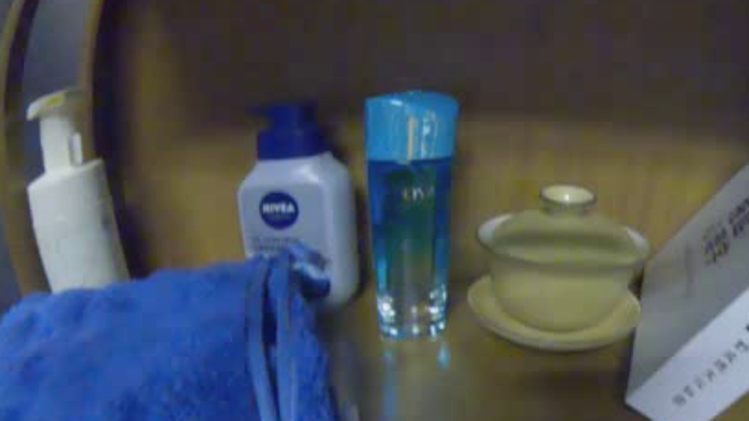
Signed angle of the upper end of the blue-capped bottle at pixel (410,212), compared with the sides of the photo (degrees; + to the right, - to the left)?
-3
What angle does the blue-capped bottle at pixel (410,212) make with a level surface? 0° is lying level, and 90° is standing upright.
85°.
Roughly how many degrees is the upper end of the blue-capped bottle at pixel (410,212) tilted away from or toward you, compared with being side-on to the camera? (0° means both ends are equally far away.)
Toward me by 26°.
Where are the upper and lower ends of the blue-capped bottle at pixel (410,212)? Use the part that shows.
(407,91) and (420,336)
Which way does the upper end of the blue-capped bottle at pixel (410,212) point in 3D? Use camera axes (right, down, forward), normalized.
(-0.11, -0.91, -0.40)
